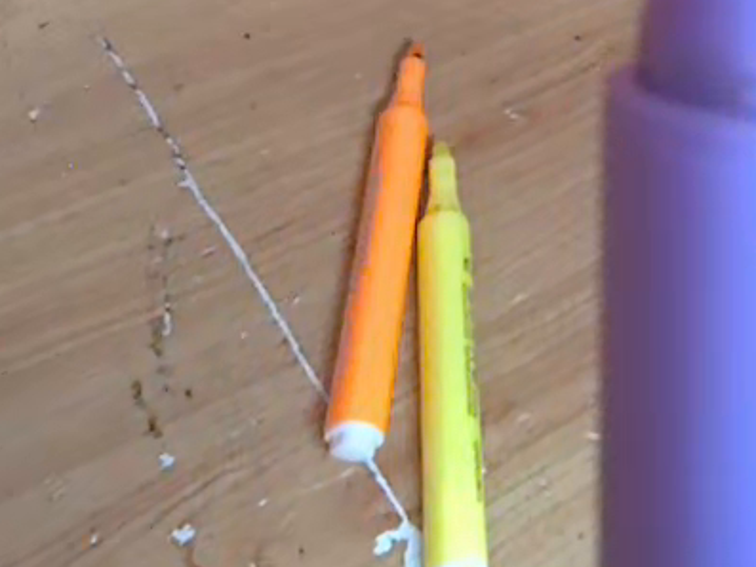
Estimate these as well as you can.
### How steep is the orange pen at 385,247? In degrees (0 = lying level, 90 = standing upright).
1°.

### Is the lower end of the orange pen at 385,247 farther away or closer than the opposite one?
Closer.

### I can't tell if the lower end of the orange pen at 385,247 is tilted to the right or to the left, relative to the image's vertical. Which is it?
To the left.

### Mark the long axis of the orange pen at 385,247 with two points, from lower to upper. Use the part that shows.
353,461 and 415,46

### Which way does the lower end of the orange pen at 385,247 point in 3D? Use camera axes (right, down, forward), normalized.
(-0.12, 0.89, -0.44)

